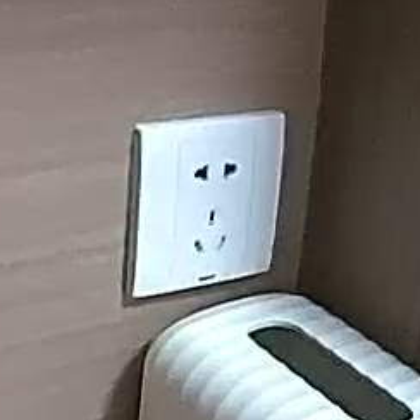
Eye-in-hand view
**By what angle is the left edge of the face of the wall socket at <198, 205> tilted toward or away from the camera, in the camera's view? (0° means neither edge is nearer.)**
37 deg toward

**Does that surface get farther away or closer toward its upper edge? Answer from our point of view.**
Closer

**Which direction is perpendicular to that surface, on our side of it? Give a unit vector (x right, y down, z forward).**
[0.57, 0.33, -0.75]

